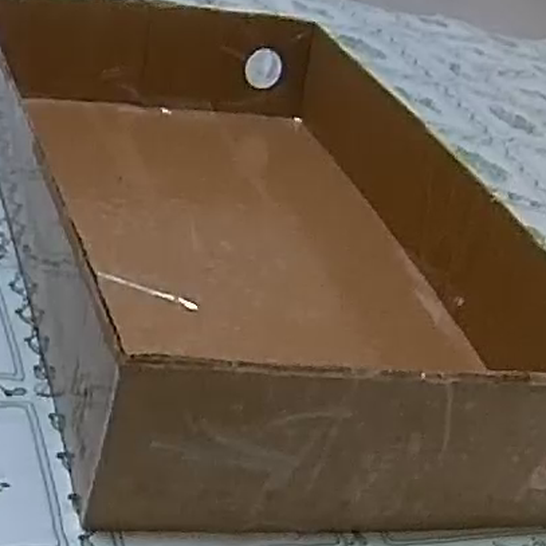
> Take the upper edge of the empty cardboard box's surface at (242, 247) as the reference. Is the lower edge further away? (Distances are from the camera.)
No
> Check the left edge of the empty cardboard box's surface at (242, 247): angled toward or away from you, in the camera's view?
Toward
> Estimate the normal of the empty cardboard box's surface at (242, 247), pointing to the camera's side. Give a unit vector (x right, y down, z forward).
x=0.26, y=-0.84, z=-0.48
